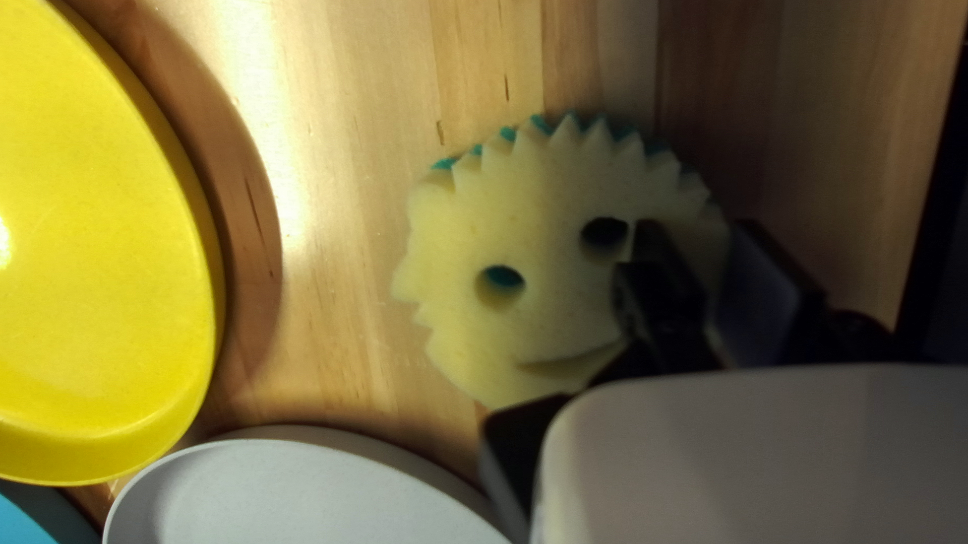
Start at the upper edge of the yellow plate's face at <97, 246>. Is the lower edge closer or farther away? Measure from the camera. Farther away.
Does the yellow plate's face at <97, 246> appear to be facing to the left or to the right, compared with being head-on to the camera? To the left.
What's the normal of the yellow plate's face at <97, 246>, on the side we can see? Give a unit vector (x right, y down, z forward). x=-0.16, y=0.41, z=-0.90
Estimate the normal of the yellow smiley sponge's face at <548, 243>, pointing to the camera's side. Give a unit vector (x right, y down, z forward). x=-0.11, y=0.32, z=-0.94
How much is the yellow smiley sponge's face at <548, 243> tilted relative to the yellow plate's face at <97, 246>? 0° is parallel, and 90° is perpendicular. 7 deg.
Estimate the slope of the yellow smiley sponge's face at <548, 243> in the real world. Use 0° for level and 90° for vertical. 6 deg.
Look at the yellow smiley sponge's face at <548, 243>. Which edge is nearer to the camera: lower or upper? The upper edge.
